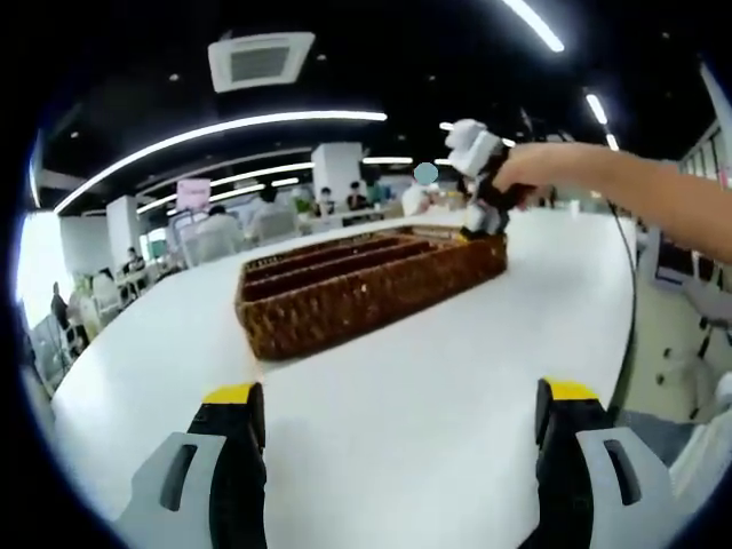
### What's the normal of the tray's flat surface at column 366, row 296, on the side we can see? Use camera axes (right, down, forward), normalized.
[0.45, 0.16, -0.88]

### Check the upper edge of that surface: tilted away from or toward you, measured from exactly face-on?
toward me

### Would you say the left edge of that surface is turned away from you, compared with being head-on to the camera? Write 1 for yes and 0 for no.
0

